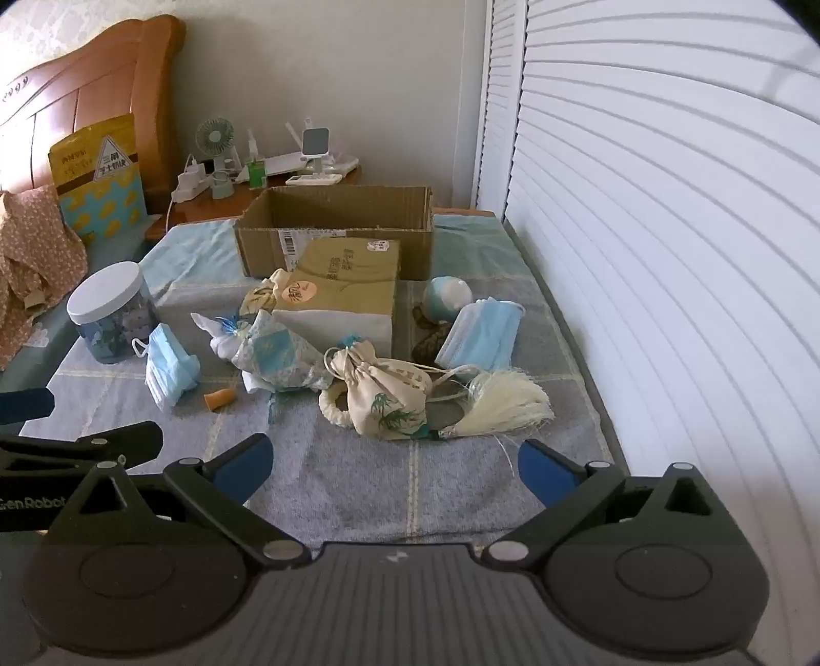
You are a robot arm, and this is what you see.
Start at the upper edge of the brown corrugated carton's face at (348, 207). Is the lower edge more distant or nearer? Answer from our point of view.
More distant
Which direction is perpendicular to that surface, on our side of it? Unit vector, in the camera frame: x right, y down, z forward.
(-0.02, 0.54, -0.84)
